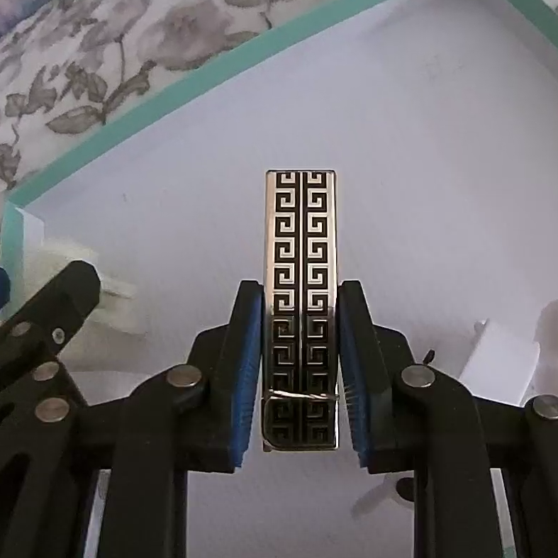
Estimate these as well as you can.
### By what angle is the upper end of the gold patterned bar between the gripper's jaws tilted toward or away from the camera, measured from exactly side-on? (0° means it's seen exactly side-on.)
Away from the camera by 5°.

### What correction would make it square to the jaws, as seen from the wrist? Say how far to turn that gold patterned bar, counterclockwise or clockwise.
Turn it counterclockwise by 1°.

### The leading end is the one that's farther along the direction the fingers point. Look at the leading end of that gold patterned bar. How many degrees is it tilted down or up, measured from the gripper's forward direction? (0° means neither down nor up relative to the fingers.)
Up by 53°.

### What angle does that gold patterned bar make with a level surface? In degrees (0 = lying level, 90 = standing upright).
5°.

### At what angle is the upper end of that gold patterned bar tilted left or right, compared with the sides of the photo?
Right by 1°.

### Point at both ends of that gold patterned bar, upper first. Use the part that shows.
(302, 171) and (299, 450)

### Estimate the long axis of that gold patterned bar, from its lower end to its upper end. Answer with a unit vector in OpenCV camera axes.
x=0.02, y=-0.99, z=0.15

